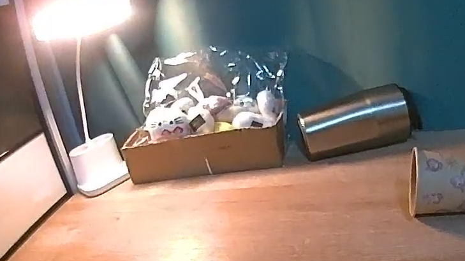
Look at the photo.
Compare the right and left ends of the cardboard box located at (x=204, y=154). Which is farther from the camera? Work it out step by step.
Ends: right (x=286, y=147); left (x=123, y=165)
Axis, left to right (right, down, forward): (0.95, -0.09, -0.28)
Result: The left end
